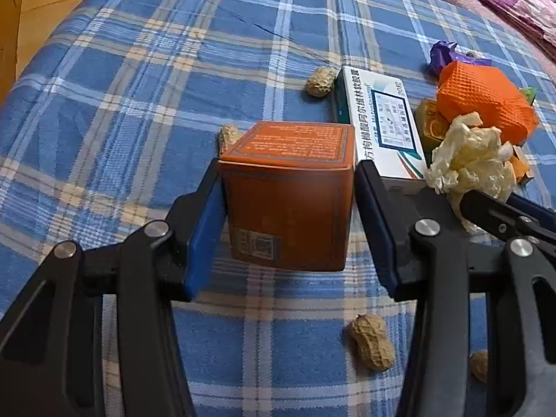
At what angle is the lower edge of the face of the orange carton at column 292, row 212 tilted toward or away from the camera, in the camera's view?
away by 30 deg

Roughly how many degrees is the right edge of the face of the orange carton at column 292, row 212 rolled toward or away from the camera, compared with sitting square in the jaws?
toward by 9 deg

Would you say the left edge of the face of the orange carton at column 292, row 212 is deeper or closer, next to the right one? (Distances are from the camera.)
deeper

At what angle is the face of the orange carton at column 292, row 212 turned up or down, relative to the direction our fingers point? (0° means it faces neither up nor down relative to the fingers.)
up by 8 deg

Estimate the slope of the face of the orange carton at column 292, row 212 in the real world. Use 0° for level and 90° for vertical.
57 deg

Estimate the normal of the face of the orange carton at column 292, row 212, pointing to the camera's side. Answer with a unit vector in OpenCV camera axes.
(-0.20, 0.48, -0.85)

